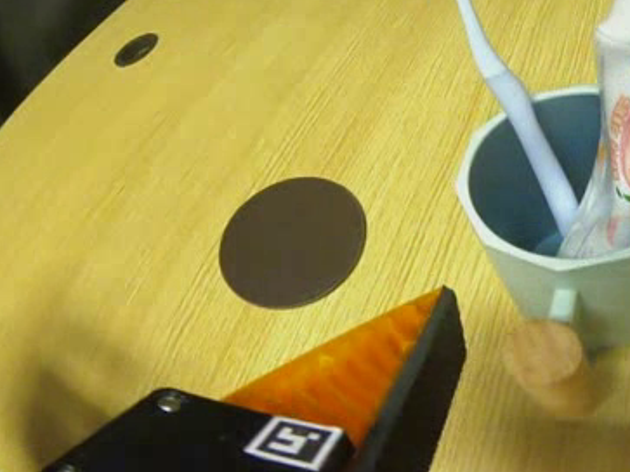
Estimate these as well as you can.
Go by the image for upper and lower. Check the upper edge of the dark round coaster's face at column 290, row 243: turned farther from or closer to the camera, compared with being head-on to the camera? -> farther from the camera
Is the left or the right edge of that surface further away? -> the left edge
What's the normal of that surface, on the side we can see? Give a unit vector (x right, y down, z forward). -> (-0.43, -0.47, -0.77)
